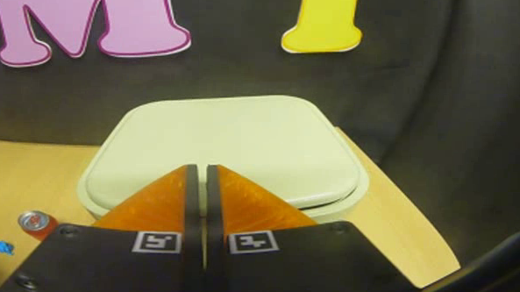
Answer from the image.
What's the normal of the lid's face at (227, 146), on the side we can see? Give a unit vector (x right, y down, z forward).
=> (0.05, -0.79, -0.62)
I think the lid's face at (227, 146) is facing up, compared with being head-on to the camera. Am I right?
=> Yes.
